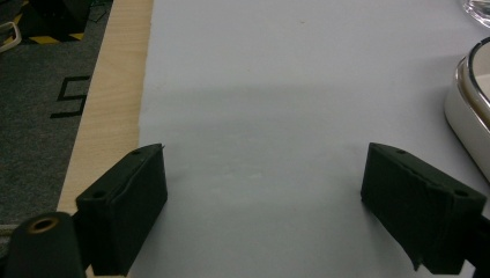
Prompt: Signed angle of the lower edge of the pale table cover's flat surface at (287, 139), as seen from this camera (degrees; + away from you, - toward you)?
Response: -30

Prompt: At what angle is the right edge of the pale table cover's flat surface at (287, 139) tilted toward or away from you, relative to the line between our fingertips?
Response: toward by 1 degree

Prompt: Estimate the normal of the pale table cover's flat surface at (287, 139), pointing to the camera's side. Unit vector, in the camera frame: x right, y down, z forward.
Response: (-0.02, -0.49, -0.87)

